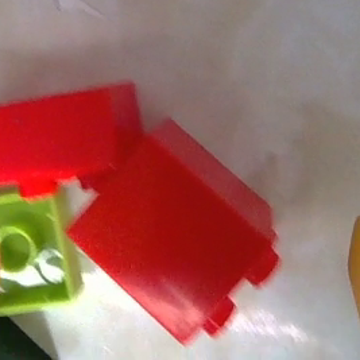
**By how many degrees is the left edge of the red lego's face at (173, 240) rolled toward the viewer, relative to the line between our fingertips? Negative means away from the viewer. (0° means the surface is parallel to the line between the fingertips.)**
-9

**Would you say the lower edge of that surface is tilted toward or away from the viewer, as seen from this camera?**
away

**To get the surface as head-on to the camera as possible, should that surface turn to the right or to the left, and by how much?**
turn it 9 degrees right

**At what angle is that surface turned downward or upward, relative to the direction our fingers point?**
29 degrees up

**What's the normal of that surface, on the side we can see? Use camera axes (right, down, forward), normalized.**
[-0.13, 0.20, -0.97]

